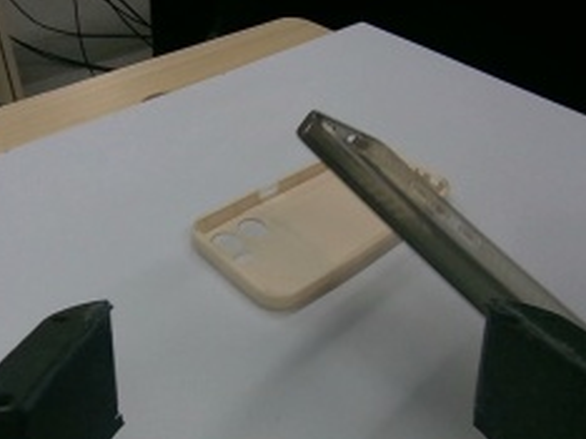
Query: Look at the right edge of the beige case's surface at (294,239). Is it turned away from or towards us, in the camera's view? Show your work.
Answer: Normal (right, down, forward): x=0.10, y=-0.77, z=-0.64
Result: away
